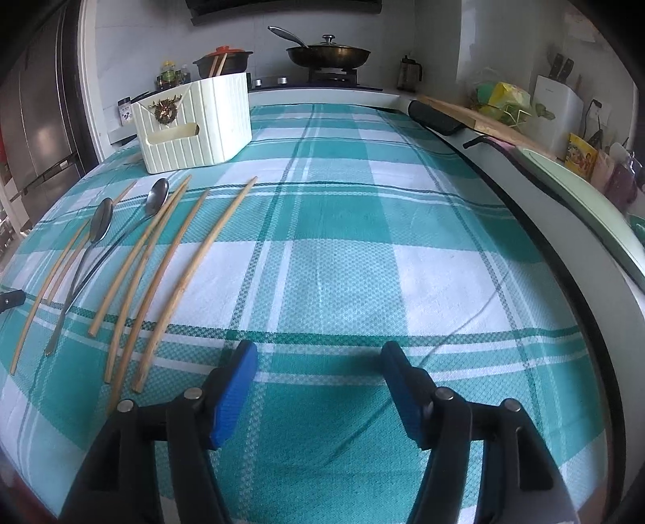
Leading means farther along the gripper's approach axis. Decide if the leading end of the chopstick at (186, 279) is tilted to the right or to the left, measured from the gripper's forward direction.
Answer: To the right.
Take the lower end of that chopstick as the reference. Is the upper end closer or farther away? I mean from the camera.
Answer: Farther away.
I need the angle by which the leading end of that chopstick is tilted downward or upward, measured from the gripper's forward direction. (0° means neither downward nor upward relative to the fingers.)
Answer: 34 degrees upward.
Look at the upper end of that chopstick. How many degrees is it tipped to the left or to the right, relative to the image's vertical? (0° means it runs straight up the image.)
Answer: 30 degrees to the right.
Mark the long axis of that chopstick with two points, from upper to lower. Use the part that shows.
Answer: (256, 176) and (134, 390)
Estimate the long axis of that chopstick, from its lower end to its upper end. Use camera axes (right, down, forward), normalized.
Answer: [0.13, -0.70, 0.71]
